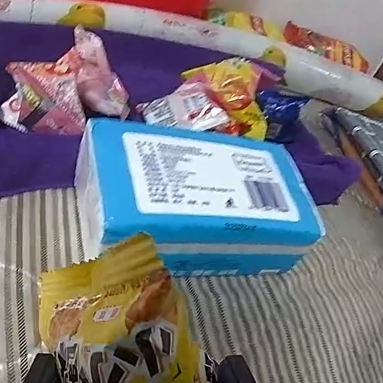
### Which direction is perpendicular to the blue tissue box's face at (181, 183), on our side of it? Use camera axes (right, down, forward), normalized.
x=0.37, y=-0.63, z=-0.68

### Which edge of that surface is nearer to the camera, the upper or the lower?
lower

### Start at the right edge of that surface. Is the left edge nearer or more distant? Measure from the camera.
nearer

